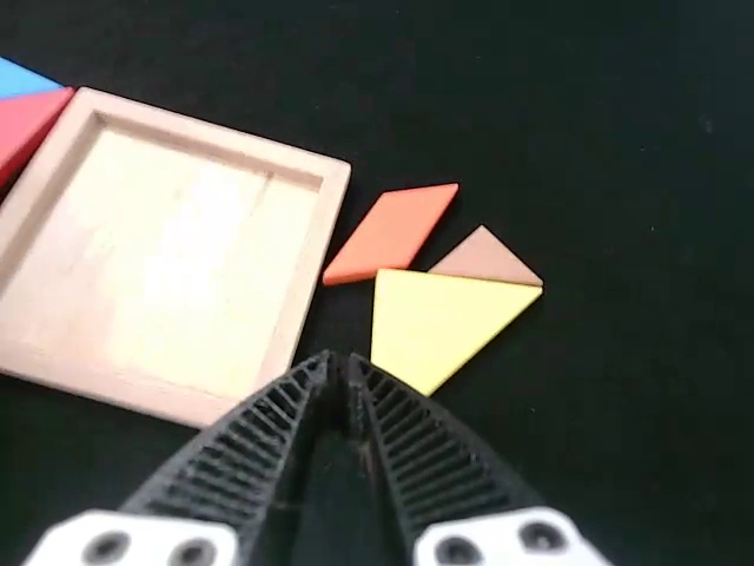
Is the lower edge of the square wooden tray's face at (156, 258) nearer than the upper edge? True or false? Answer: True.
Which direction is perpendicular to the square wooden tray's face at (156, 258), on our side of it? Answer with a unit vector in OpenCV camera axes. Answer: [0.12, -0.39, -0.91]
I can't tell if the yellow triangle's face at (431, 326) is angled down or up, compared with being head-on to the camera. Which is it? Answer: Up.
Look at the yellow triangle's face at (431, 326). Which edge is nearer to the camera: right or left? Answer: Left.
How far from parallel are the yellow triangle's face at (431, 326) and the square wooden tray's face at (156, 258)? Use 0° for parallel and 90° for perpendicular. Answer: 1°.
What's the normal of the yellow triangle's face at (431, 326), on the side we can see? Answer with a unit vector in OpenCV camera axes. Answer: [0.10, -0.37, -0.92]
